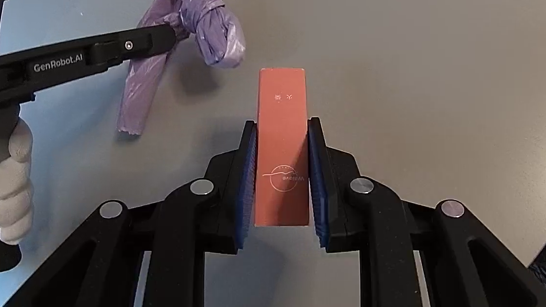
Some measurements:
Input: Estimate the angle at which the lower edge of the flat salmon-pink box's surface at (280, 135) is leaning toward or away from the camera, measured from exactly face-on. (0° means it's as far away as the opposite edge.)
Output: 17° toward the camera
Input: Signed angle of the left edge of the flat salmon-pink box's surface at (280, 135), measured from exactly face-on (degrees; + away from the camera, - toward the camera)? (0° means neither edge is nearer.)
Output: 2
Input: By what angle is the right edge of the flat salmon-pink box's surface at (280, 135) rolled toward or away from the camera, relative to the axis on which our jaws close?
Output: 2° toward the camera
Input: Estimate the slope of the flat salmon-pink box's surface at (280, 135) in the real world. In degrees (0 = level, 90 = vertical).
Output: 14°
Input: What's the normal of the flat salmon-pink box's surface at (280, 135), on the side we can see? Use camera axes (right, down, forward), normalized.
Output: x=-0.06, y=-0.24, z=-0.97
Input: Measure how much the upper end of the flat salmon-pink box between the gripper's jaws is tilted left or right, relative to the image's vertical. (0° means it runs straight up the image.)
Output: 0°
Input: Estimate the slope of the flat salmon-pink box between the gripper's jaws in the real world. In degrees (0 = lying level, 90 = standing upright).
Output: 4°
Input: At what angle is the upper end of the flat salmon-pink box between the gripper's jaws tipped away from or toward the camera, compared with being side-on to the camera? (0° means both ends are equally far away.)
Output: 16° away from the camera
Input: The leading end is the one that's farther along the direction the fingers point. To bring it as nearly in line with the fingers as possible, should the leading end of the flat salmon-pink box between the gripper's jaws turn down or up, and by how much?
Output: turn it 43° down
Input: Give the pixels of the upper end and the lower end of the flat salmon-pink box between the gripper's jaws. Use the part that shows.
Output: (282, 68) and (282, 226)
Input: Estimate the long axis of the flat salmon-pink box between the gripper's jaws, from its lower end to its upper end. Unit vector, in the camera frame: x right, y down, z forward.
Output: x=0.01, y=-0.97, z=0.23
